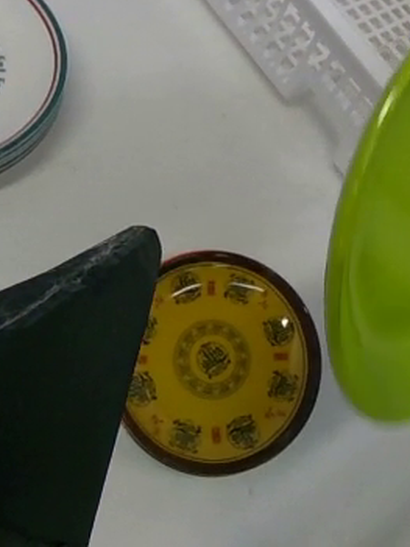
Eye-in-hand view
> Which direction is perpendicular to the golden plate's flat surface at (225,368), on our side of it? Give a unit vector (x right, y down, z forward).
[0.25, -0.35, -0.90]
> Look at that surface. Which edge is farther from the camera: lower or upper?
Upper
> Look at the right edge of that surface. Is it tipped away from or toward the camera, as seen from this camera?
Away
